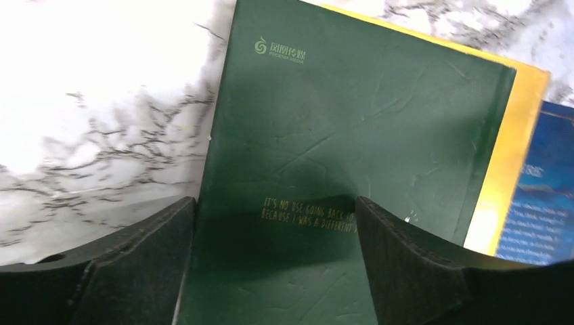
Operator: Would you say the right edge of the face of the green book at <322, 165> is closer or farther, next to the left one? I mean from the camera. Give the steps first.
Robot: Normal (right, down, forward): [0.17, 0.12, -0.98]
Result: Farther.
